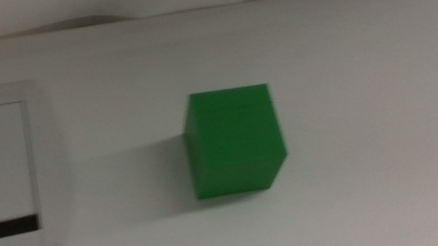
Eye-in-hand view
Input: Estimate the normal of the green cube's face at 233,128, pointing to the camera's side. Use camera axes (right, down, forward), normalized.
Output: (0.05, -0.45, -0.89)
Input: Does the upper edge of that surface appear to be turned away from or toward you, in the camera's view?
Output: Away
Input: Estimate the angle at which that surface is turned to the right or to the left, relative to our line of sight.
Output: Right by 5 degrees
